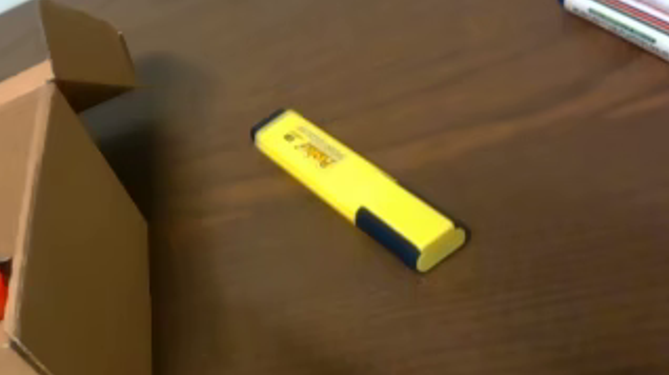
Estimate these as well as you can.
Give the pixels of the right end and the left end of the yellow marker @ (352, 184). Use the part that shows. (451, 257) and (261, 118)
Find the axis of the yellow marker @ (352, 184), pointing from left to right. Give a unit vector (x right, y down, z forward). [0.58, 0.47, -0.66]
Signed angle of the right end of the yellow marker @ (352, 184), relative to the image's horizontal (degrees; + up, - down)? -36
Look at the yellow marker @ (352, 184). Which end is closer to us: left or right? the right end
